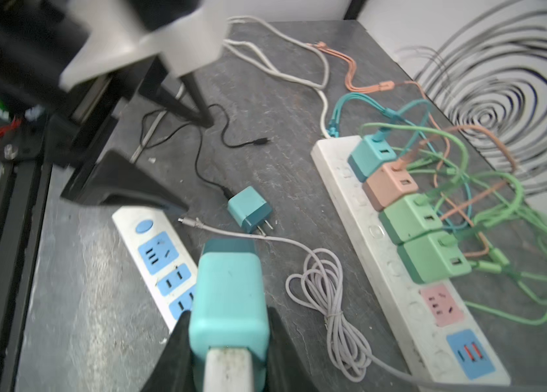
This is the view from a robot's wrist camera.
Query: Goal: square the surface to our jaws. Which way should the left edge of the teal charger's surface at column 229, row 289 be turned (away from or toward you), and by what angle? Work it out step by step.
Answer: Normal (right, down, forward): [0.10, -0.88, -0.47]
Line between the fingertips: [0.98, 0.00, 0.22]
Result: 0 degrees
